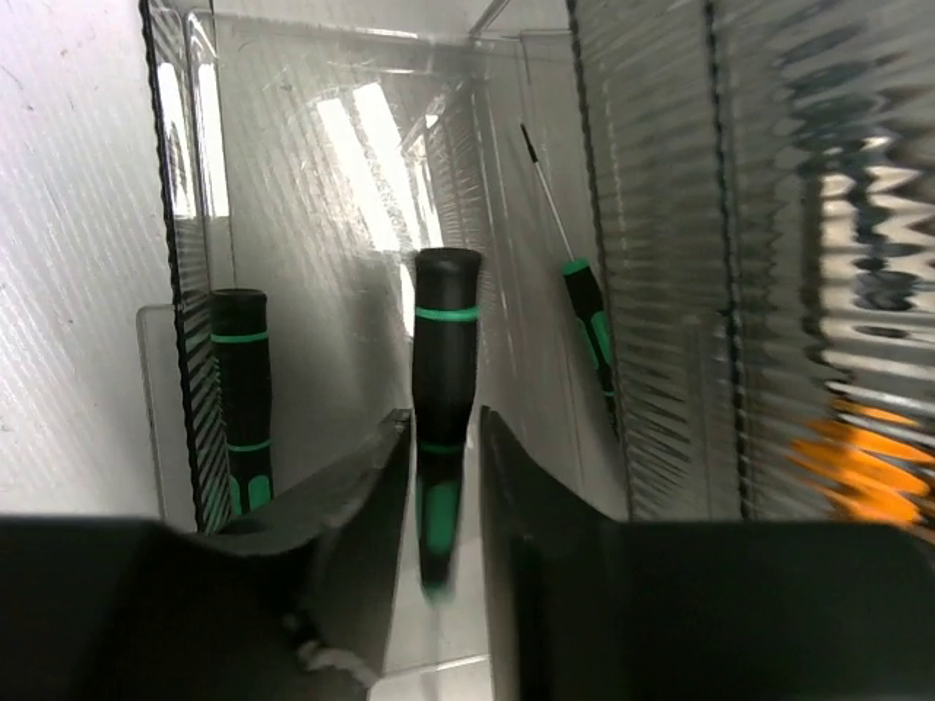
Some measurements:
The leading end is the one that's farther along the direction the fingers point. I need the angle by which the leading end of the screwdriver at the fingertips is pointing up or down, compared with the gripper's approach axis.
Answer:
57 degrees up
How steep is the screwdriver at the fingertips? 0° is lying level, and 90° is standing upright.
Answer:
9 degrees
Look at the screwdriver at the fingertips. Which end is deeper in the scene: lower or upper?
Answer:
the lower end
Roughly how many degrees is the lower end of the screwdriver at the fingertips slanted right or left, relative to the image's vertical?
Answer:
2 degrees left
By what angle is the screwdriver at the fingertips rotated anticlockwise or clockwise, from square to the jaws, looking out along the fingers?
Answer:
2 degrees clockwise
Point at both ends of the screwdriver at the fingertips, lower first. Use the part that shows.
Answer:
column 435, row 598 and column 446, row 248
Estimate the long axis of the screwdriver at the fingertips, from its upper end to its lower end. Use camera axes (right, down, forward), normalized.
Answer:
(-0.04, 0.95, 0.29)
